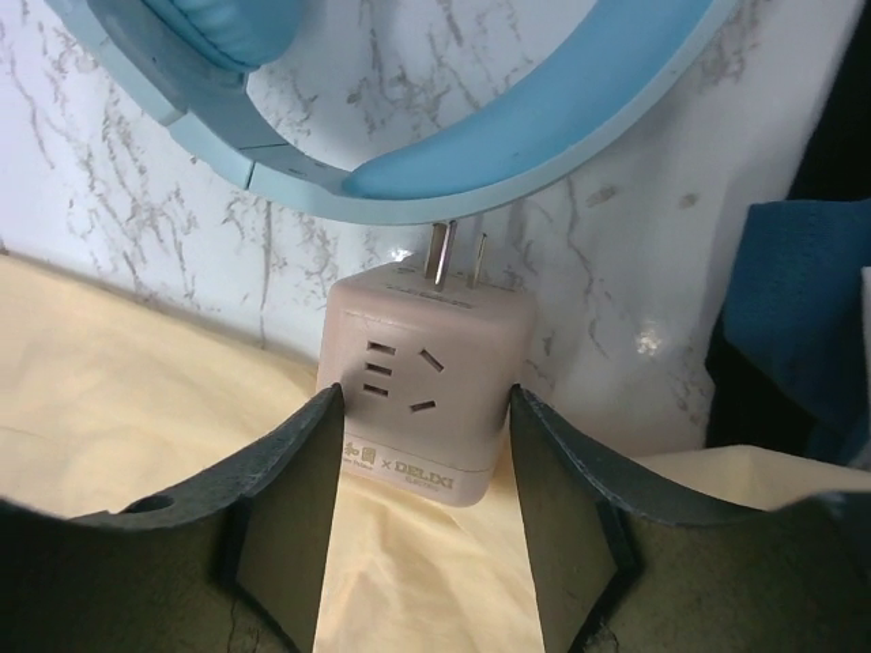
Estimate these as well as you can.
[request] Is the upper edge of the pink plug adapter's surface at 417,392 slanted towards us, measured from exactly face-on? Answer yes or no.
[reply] Yes
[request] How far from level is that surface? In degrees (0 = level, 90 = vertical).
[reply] 2 degrees
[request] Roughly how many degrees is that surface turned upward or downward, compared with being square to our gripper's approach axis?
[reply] 37 degrees up
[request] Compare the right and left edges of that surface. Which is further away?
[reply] Left
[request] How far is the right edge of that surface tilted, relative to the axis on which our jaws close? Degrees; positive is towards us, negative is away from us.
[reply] 15
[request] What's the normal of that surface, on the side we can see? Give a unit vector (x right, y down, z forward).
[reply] (-0.26, 0.21, -0.94)
